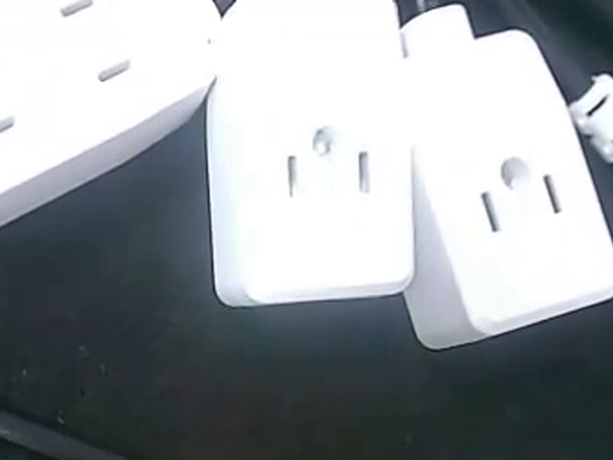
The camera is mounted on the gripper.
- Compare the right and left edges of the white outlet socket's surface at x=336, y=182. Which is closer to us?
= the left edge
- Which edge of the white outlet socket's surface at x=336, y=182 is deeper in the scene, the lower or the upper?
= the upper edge
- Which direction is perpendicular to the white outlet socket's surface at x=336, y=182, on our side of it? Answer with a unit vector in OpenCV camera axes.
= x=0.34, y=-0.19, z=-0.92
